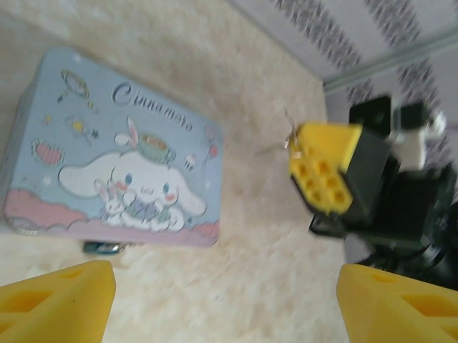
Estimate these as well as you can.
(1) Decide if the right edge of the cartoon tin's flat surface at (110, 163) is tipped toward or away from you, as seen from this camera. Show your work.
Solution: Normal (right, down, forward): (0.74, -0.18, -0.65)
Result: away
